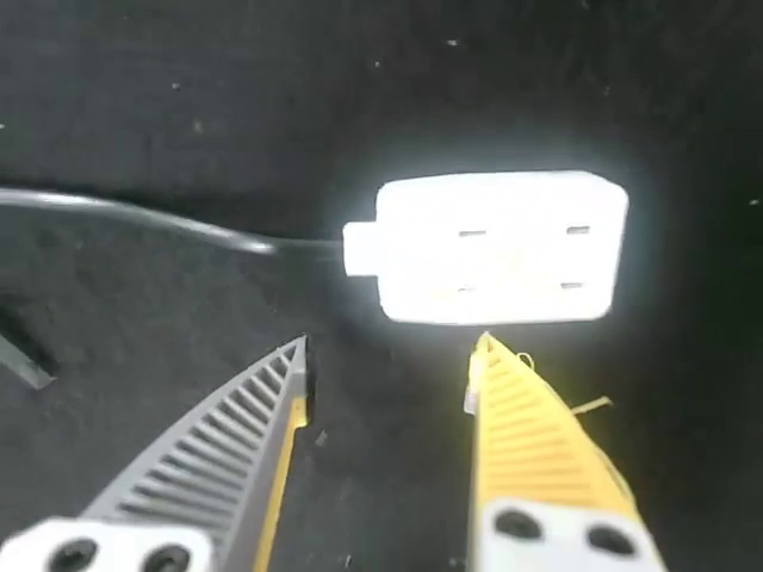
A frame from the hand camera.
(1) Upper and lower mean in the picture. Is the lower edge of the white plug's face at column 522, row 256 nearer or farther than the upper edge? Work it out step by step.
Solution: Normal (right, down, forward): [0.08, 0.27, -0.96]
Result: Farther
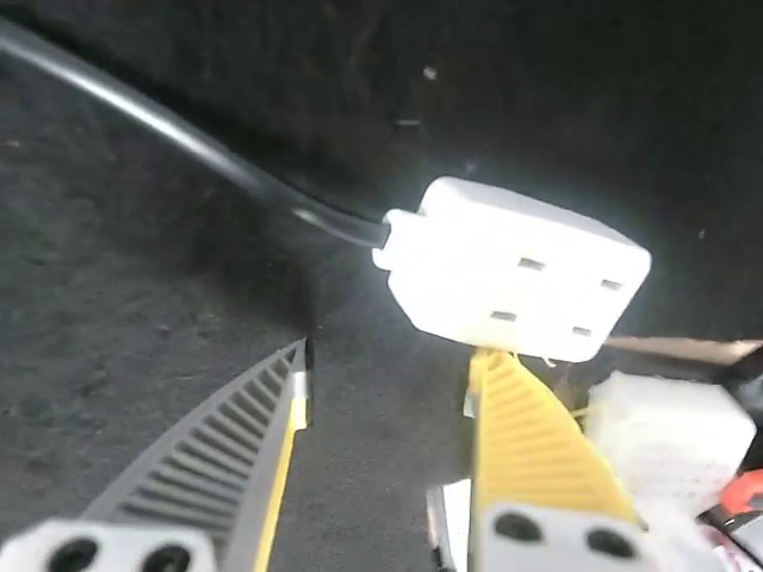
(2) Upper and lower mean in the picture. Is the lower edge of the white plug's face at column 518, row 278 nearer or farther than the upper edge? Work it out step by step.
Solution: Normal (right, down, forward): [0.06, 0.54, -0.84]
Result: Farther
